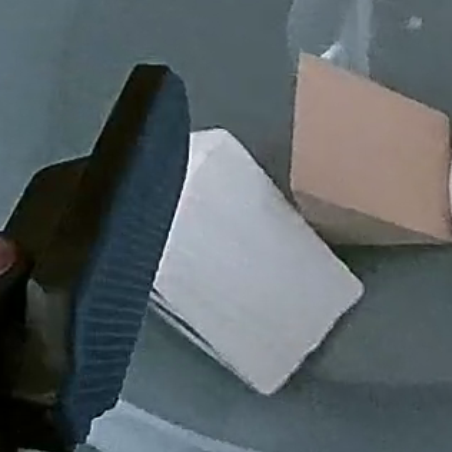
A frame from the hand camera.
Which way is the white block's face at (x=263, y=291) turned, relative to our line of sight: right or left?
Right.
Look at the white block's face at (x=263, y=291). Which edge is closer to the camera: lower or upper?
Upper.
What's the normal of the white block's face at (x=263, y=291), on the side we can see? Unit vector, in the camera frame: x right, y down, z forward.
(0.32, 0.21, -0.92)
